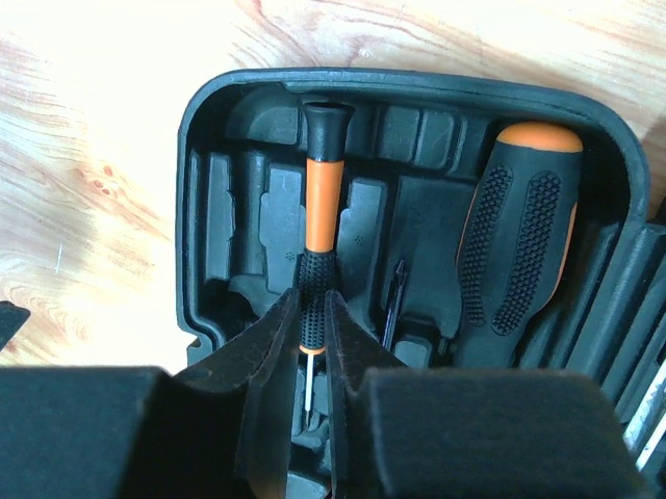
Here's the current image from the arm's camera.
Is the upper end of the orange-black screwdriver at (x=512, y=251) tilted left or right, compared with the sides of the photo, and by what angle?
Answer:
15° right
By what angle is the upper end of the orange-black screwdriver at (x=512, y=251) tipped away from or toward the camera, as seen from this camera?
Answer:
24° toward
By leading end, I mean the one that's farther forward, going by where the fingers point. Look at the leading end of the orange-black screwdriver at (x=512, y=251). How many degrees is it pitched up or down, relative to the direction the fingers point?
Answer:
66° up
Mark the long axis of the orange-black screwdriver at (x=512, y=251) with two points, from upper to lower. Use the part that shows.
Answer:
(x=545, y=123) and (x=479, y=373)
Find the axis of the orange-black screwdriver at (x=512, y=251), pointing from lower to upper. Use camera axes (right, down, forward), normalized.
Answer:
[0.05, -0.90, -0.43]
